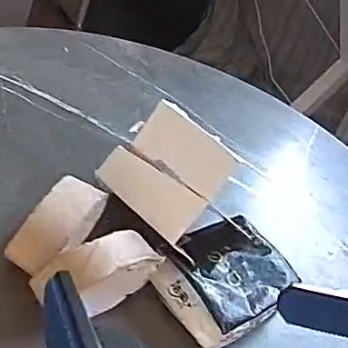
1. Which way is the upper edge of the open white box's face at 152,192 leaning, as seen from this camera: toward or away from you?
Away from me.
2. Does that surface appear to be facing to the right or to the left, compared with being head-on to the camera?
To the left.
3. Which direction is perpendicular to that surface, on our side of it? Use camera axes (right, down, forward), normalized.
x=-0.39, y=-0.56, z=-0.73
